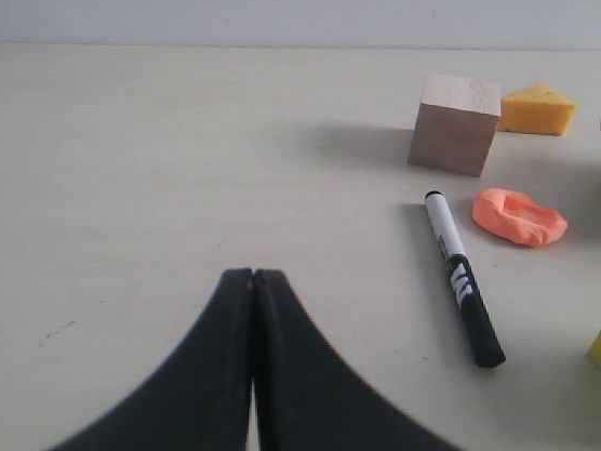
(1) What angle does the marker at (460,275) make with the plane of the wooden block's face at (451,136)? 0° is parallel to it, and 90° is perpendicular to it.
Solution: 74 deg
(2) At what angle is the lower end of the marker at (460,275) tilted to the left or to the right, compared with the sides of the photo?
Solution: 19 deg right
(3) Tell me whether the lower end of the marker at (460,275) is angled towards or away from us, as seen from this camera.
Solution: Towards
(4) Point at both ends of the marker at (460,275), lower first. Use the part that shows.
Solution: (492,367) and (432,191)
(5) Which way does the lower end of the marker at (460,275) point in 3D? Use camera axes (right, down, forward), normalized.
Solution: (0.00, 0.67, -0.74)
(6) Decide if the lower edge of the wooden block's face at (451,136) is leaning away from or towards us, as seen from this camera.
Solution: Away
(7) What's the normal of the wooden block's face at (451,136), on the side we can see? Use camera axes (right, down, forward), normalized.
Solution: (-0.26, 0.63, -0.73)
